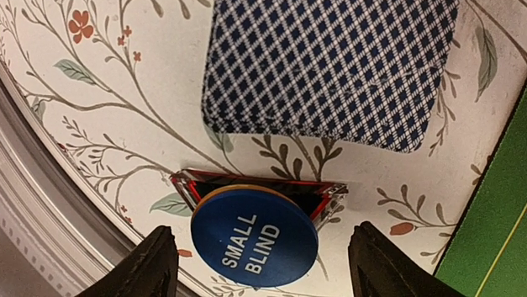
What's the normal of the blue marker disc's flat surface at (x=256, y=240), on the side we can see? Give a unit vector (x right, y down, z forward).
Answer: [-0.10, 0.40, -0.91]
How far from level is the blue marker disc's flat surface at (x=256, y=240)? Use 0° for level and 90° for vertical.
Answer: 5 degrees
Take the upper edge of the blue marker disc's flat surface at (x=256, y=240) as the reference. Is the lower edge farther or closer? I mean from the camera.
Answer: farther
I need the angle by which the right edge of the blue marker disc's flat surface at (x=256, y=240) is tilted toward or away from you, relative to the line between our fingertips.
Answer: 6 degrees toward
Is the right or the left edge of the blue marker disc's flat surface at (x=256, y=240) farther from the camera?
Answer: left
